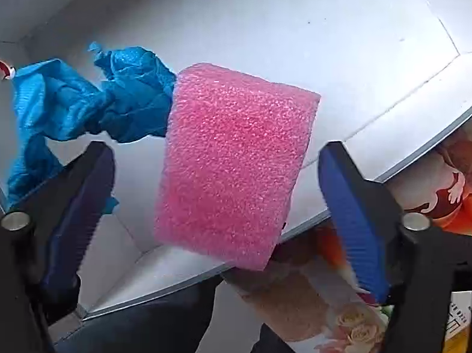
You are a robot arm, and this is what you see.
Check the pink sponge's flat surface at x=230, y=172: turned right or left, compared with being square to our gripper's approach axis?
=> left
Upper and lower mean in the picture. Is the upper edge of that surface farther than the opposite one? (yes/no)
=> no
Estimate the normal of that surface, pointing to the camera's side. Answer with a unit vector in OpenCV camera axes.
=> [-0.10, 0.35, -0.93]
